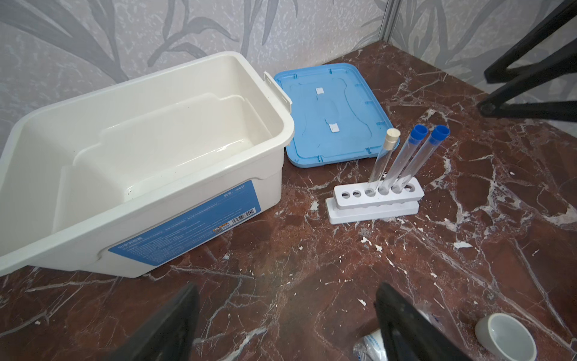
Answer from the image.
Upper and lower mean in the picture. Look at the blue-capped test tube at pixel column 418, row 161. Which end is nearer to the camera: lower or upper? the upper end
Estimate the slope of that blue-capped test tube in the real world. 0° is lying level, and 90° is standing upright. 86°
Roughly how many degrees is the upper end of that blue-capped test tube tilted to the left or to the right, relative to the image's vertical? to the right by 38°
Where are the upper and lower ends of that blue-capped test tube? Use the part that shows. column 445, row 126 and column 394, row 192
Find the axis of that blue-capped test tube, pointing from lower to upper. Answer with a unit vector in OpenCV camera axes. [0.02, -0.58, -0.82]
